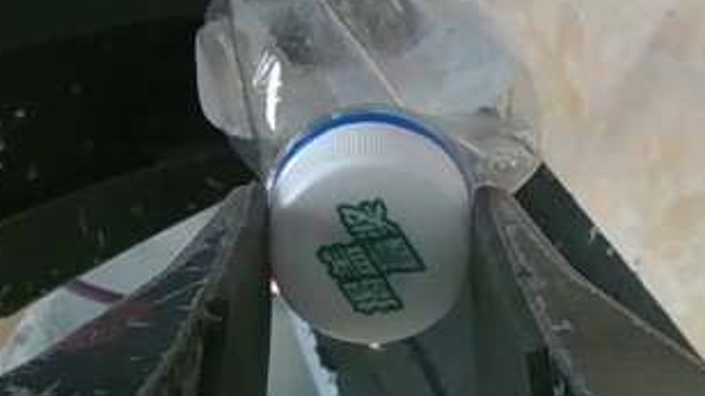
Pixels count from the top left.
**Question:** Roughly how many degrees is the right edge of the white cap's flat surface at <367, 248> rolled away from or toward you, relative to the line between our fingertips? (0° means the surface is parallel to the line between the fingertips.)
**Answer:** 1° away from me.

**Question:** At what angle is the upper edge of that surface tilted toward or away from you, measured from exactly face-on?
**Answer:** 27° toward me.

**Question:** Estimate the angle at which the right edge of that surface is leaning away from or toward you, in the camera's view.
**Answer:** 1° toward me.

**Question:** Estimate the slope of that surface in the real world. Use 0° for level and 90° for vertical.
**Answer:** 65°.

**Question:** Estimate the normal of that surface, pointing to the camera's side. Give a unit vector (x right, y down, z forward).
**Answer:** [-0.03, 0.41, -0.91]

